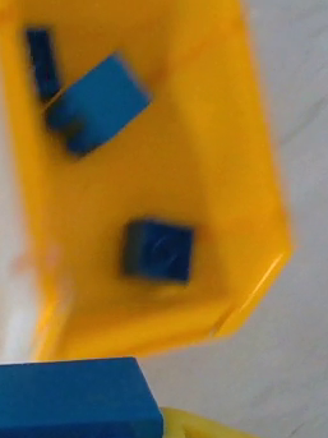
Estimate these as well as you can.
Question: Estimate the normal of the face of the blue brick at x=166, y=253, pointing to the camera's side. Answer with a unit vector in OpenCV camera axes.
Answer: [0.51, -0.11, -0.85]

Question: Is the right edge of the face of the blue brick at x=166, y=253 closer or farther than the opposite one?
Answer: farther

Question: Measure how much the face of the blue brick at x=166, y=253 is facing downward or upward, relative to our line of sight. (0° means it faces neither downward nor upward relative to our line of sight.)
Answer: 3° upward

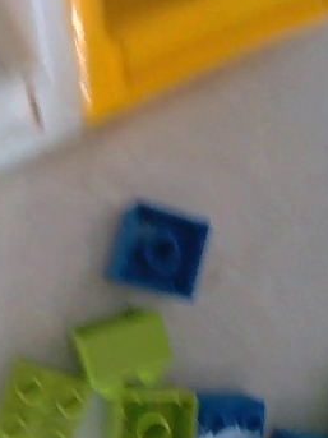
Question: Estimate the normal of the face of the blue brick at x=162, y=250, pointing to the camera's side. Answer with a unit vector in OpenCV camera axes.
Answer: [0.33, -0.09, -0.94]

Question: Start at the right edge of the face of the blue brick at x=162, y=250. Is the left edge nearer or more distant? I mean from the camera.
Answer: nearer

